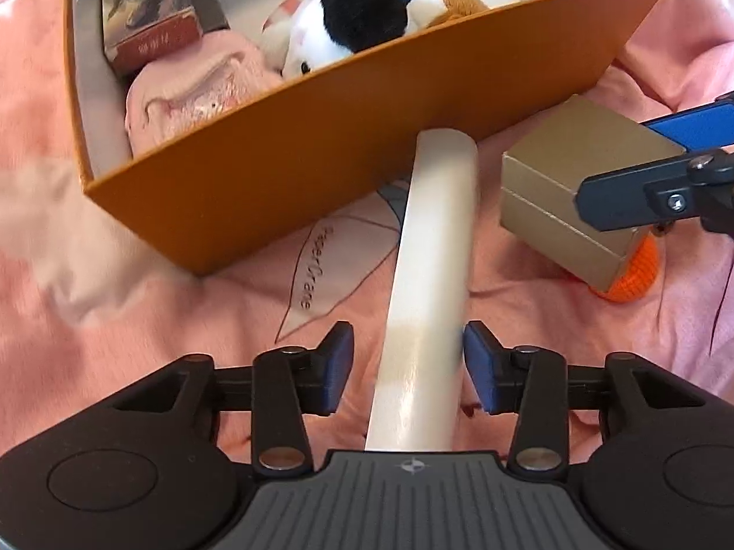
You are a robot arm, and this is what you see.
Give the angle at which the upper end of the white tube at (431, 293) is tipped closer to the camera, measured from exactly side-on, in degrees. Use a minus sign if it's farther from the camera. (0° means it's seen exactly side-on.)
-27

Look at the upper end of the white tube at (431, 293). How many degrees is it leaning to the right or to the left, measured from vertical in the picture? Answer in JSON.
{"direction": "right", "degrees": 7}

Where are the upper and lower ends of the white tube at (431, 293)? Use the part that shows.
(451, 129) and (409, 456)

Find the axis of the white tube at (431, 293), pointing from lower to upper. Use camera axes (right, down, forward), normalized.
x=0.18, y=-0.89, z=0.41

